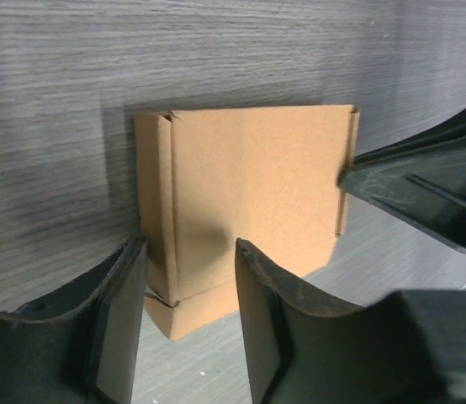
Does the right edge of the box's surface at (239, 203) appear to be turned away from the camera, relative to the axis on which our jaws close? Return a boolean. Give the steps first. Normal (right, down, forward): x=0.66, y=0.25, z=-0.71
Line between the fingertips: x=0.99, y=0.00, z=0.12
Result: true
